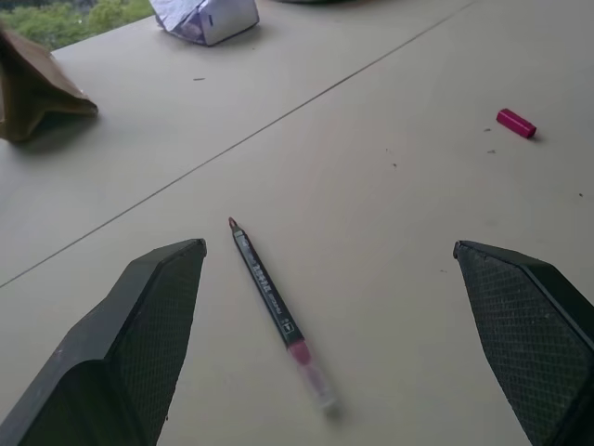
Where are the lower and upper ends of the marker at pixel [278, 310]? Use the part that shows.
[331, 412] and [230, 217]

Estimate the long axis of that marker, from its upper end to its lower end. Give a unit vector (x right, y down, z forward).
[0.45, 0.68, -0.58]

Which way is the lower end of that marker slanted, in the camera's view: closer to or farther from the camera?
closer to the camera

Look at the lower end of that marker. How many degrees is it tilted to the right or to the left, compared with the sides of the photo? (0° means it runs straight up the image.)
27 degrees to the right

